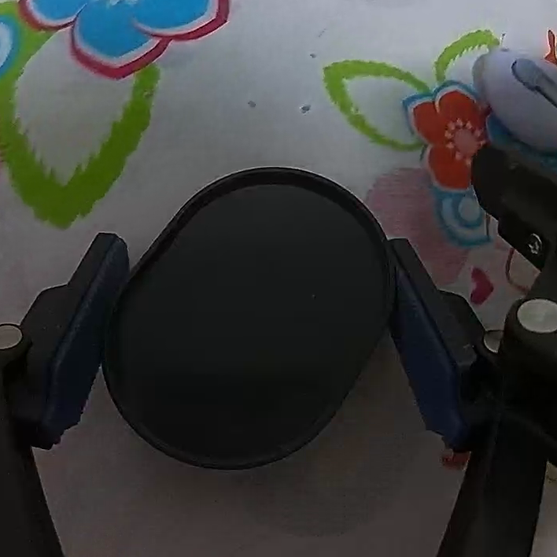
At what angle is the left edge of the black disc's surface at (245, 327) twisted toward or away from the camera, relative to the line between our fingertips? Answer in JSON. {"direction": "away", "degrees": 2}
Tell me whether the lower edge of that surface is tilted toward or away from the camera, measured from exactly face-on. Toward
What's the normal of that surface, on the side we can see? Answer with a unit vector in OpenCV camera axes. x=0.03, y=-0.35, z=-0.94
